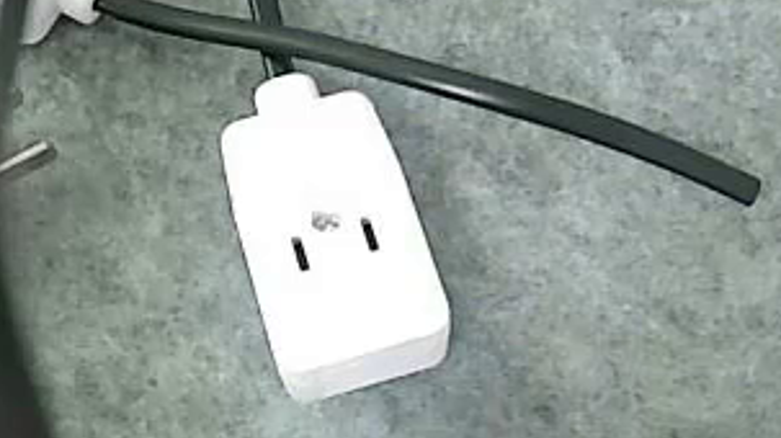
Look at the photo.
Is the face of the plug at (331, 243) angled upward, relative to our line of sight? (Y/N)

Y

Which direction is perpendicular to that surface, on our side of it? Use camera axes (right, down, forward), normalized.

[-0.06, -0.38, -0.92]

